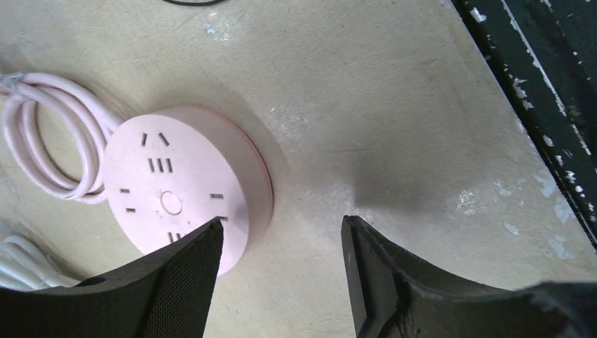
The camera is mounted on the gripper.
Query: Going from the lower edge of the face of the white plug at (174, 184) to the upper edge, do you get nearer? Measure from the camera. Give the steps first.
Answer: Normal (right, down, forward): x=-0.35, y=0.32, z=-0.88
Result: yes
